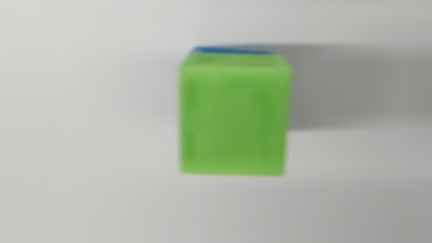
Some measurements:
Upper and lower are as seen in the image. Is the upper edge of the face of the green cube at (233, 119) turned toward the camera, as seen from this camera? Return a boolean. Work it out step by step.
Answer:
Normal (right, down, forward): x=-0.03, y=0.25, z=-0.97
Result: true
